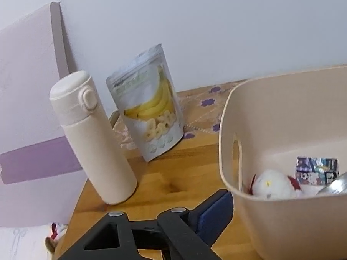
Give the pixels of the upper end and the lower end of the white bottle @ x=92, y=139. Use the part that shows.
x=65, y=76 and x=125, y=199

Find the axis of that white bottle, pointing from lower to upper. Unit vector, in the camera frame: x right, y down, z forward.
(-0.29, -0.81, -0.52)

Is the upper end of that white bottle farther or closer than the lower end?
Closer.

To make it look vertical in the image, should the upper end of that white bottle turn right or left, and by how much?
Turn it right by 26 degrees.

